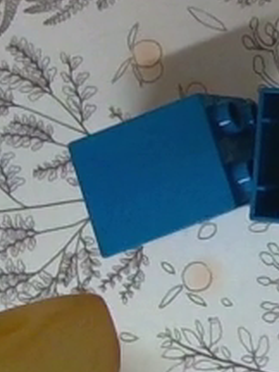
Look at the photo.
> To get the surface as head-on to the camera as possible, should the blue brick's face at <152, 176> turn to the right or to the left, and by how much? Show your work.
Normal (right, down, forward): [-0.48, 0.07, -0.88]
Result: Turn it 28° right.
